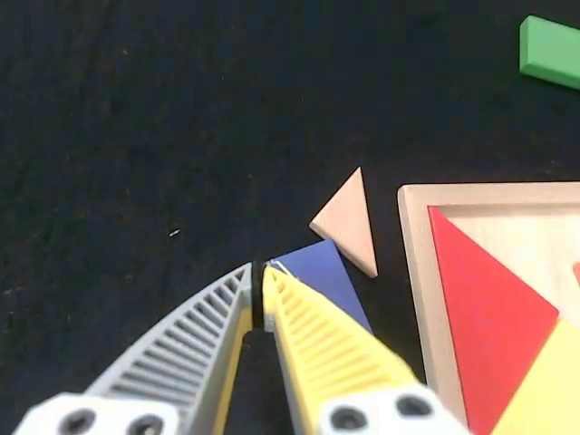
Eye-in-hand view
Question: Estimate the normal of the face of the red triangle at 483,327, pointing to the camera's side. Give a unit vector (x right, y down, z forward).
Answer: [0.19, -0.34, -0.92]

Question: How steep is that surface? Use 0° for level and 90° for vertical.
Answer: 3°

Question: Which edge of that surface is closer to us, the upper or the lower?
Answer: lower

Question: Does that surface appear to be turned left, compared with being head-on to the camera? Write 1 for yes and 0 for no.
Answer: 0

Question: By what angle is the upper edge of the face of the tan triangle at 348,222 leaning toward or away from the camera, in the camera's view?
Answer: 18° away

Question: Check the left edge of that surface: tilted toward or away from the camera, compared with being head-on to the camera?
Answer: toward

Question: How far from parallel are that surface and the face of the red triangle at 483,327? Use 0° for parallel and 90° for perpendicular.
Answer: 3°

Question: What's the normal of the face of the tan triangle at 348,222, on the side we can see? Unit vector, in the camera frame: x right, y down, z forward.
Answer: [0.15, -0.31, -0.94]

